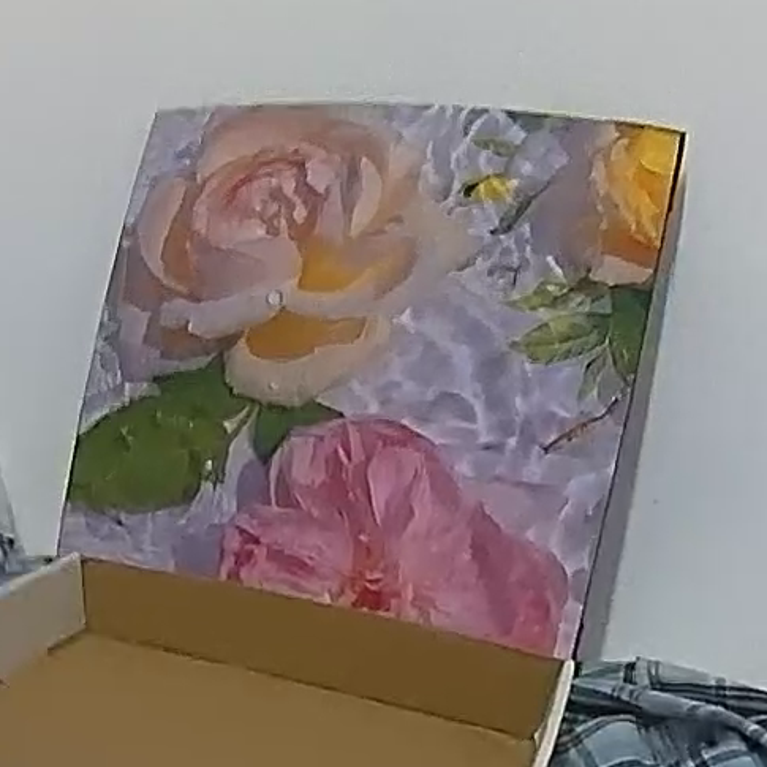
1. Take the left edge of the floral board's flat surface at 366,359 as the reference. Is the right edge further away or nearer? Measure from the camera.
nearer
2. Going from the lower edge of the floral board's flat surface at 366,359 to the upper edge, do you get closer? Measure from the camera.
no
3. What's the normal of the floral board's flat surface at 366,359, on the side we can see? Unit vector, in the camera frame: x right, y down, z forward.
x=-0.33, y=-0.20, z=-0.92
